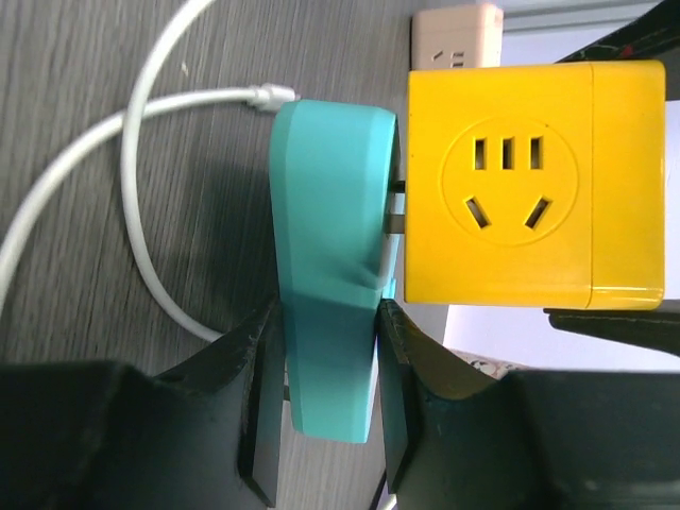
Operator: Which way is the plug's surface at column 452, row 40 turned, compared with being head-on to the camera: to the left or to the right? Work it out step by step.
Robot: Normal (right, down, forward): x=-0.49, y=0.37, z=-0.79
Result: to the left
